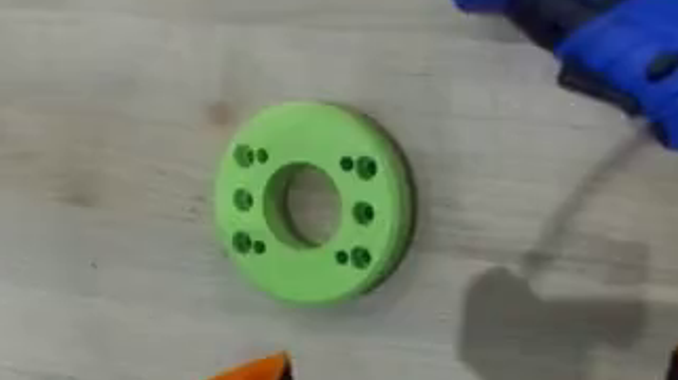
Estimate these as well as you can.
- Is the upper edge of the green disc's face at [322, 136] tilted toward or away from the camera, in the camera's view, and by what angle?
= 4 degrees away.
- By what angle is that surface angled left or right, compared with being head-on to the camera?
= 26 degrees left.
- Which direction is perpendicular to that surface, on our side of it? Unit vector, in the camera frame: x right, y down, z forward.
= (-0.42, 0.00, -0.91)
